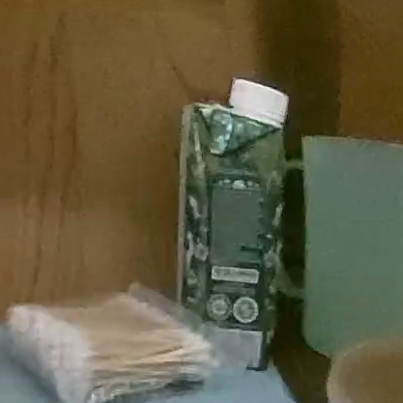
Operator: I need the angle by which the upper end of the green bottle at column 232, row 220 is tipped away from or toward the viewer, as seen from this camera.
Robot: toward by 5 deg
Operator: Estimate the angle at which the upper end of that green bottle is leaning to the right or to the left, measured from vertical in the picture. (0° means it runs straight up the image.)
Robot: right by 2 deg
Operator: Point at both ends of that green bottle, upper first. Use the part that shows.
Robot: column 232, row 78 and column 221, row 361
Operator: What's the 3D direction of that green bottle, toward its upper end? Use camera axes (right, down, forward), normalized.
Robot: [0.06, -1.00, -0.06]
